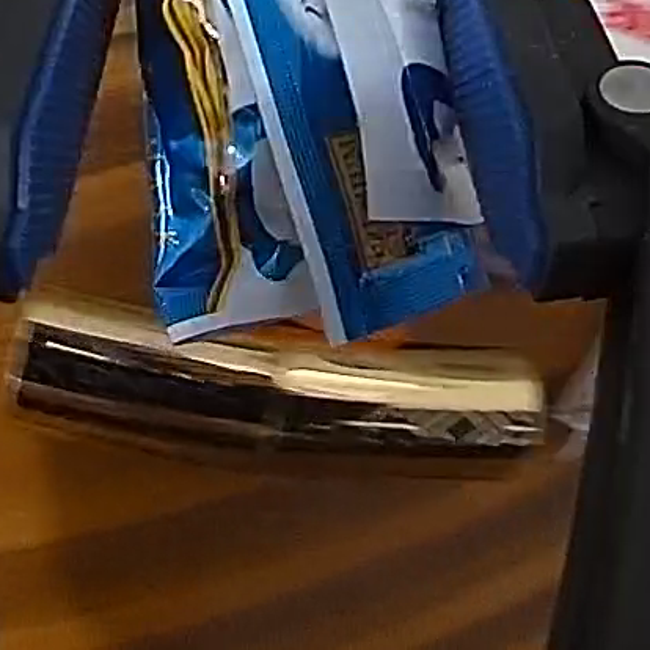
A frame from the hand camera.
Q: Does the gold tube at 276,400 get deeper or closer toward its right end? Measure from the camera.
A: Deeper
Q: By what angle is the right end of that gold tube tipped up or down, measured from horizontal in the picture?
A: 7 degrees down
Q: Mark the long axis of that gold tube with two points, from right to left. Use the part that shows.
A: 545,416 and 12,348
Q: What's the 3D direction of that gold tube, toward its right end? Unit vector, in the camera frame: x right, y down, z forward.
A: (0.95, 0.14, 0.26)
